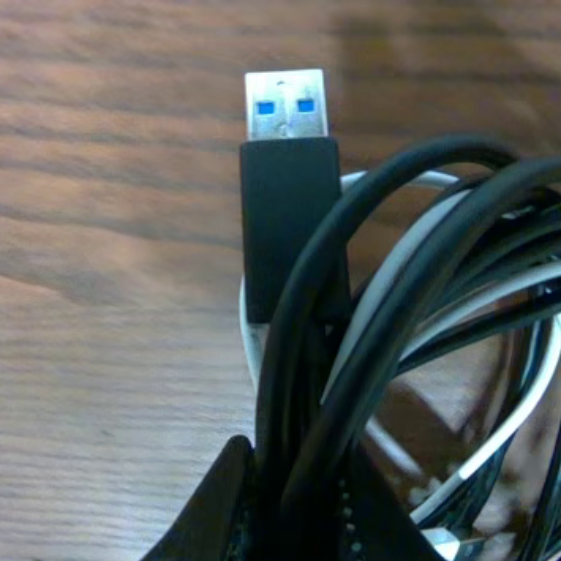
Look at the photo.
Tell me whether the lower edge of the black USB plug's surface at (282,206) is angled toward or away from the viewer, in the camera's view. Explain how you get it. Normal (right, down, forward): (-0.04, -0.14, -0.99)
Result: toward
